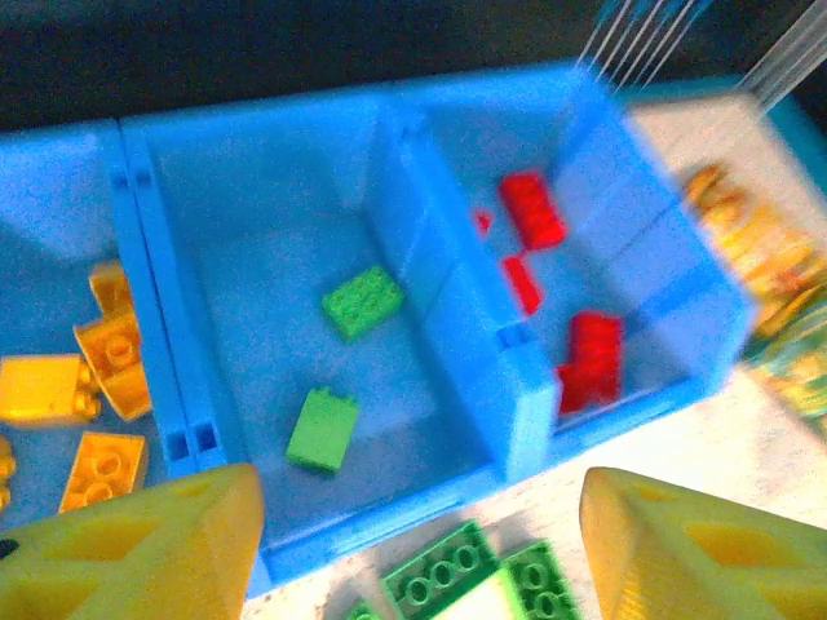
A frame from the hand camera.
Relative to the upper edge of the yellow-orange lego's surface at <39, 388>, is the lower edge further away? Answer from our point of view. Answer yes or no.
no
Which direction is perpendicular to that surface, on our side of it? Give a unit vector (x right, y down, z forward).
x=0.19, y=-0.39, z=-0.90
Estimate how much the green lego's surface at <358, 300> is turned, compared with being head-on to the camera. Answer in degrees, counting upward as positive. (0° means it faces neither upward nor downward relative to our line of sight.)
28
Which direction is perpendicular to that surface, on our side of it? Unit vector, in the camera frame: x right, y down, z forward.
x=0.18, y=-0.45, z=-0.87
